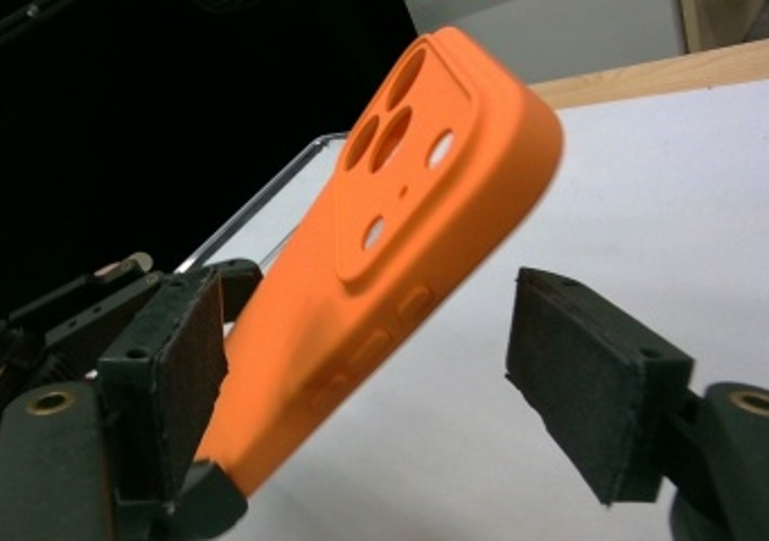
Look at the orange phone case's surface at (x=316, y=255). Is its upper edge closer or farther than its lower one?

Farther.

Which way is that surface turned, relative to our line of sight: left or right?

Left.

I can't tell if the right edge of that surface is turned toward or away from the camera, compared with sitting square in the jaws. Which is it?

Toward.

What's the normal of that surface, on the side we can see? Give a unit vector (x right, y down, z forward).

(-0.81, -0.39, -0.43)

